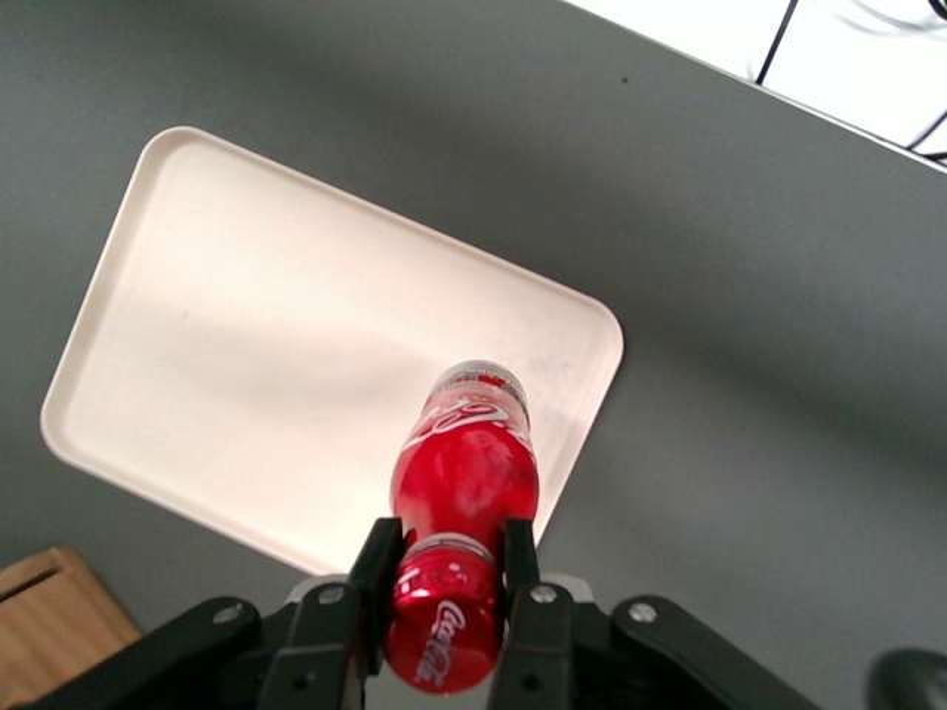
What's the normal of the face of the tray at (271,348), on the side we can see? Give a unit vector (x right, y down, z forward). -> [-0.04, 0.03, -1.00]
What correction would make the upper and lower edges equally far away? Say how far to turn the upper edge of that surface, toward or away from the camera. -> Turn it away from the camera by 1 degree.
